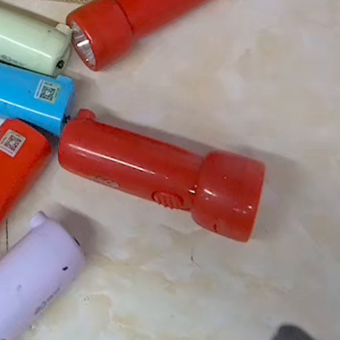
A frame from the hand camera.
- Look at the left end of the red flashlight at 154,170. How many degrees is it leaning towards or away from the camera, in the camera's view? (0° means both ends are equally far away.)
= 10 degrees away from the camera
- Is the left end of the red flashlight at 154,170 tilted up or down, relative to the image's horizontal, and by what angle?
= 20 degrees up
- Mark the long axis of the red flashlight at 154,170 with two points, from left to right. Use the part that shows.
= 61,136 and 259,208
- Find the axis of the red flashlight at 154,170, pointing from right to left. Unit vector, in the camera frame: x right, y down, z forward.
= (-0.94, -0.30, 0.15)
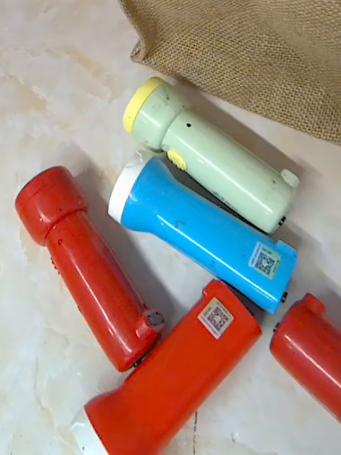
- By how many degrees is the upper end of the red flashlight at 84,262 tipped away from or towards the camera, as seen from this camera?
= 14 degrees away from the camera
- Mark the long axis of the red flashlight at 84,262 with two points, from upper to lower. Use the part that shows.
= 34,177 and 140,358
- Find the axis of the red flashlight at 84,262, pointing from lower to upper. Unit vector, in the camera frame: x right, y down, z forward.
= (-0.60, -0.77, 0.19)
